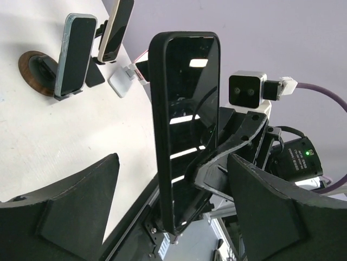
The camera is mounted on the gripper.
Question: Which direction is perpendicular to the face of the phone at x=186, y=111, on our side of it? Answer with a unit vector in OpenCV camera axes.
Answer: (0.76, 0.23, -0.61)

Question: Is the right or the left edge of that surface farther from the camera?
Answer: right

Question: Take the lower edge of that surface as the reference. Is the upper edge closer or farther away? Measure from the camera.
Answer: closer

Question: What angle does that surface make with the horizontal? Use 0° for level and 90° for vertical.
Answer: 36°

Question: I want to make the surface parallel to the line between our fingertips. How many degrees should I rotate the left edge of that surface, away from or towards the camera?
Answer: turn it 50° away from the camera

